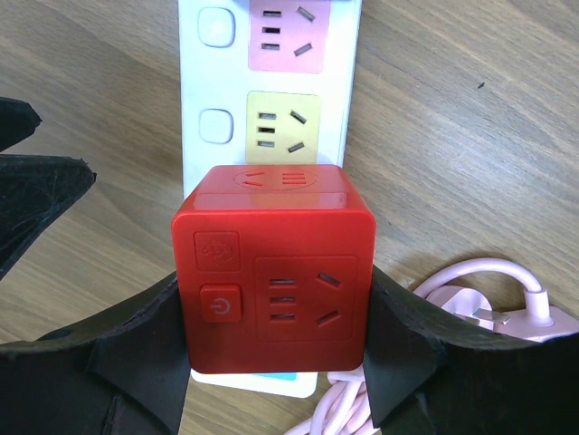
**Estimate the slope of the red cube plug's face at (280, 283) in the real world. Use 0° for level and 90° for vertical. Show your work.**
Normal (right, down, forward): x=0.04, y=0.31, z=-0.95
Up: x=-0.13, y=0.31, z=-0.94
Result: 10°

